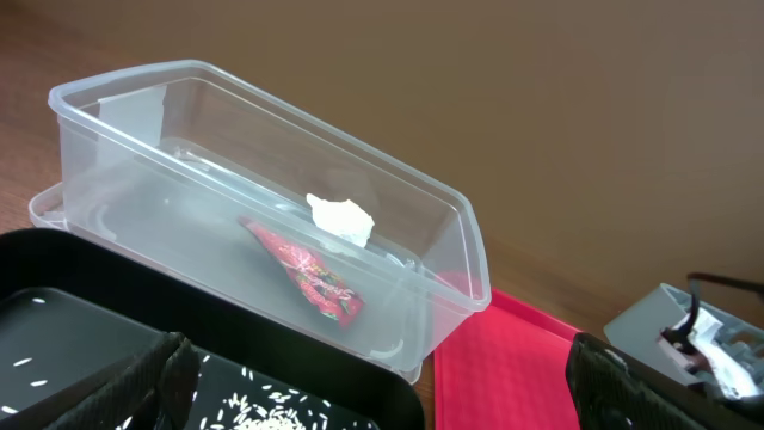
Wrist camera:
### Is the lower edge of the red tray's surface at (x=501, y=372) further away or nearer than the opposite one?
Nearer.

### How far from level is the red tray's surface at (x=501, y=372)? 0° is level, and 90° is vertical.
0 degrees.

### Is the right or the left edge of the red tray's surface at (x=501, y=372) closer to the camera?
The left edge.

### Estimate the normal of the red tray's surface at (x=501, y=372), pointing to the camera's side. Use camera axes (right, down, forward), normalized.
x=0.43, y=-0.78, z=-0.45

